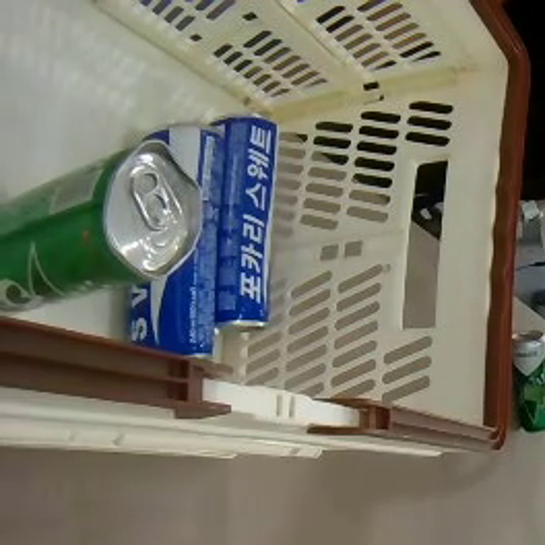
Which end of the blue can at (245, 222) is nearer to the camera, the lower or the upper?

Lower.

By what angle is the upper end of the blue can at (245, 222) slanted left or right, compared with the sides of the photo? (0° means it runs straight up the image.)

4 degrees right.

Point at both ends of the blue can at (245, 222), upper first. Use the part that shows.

(255, 116) and (241, 328)

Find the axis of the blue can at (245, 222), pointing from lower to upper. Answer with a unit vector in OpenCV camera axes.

x=0.01, y=-0.99, z=0.15

